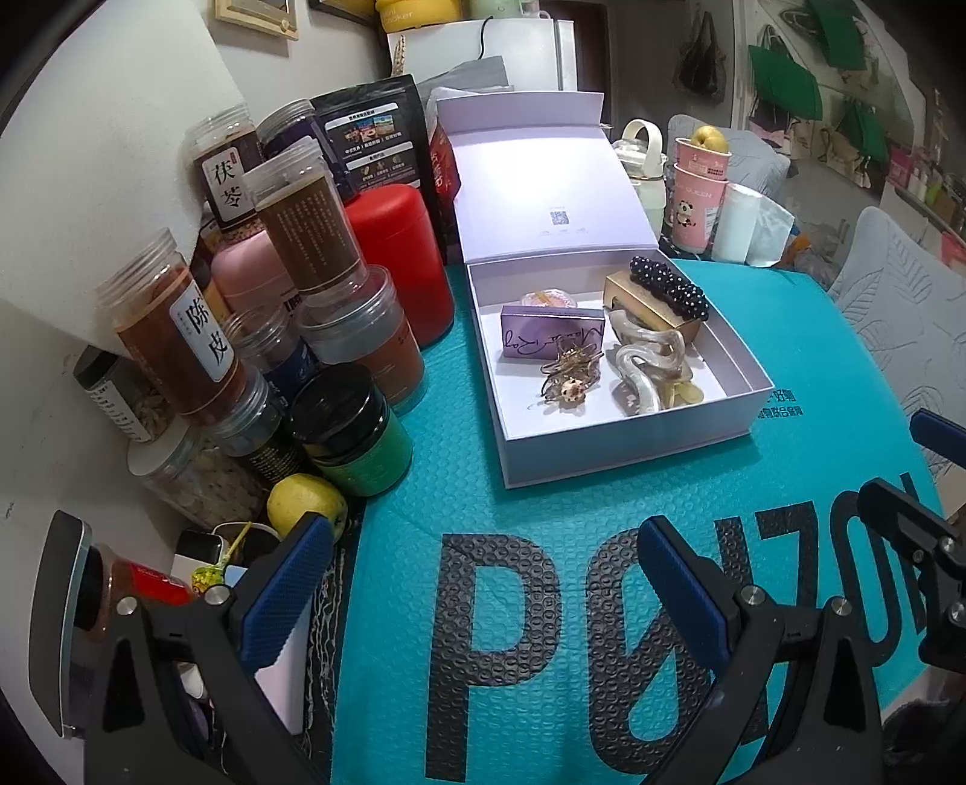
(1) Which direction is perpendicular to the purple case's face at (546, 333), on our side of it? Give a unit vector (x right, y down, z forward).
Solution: [-0.16, 0.75, -0.64]
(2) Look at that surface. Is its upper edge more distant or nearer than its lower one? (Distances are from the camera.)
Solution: Nearer
